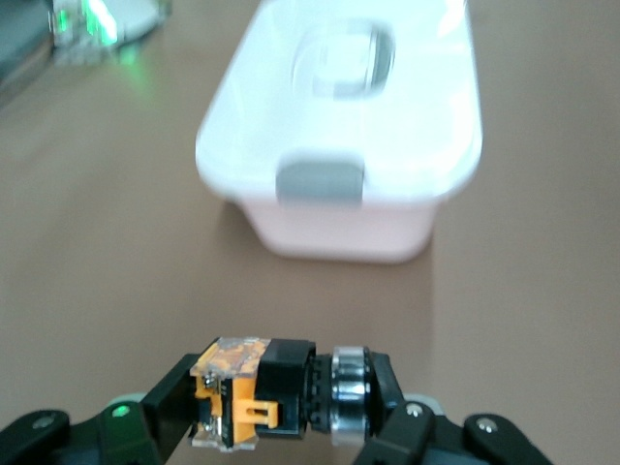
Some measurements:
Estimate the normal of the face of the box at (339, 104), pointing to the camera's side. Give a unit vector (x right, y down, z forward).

[-0.15, -0.56, -0.81]

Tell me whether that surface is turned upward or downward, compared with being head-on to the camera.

upward

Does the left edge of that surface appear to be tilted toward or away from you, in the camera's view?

away from me

